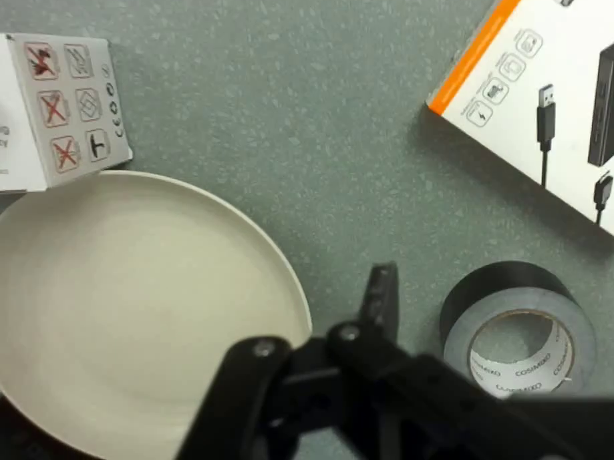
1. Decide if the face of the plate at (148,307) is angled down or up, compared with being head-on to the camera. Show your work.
Normal (right, down, forward): x=-0.20, y=0.31, z=-0.93
Result: Down
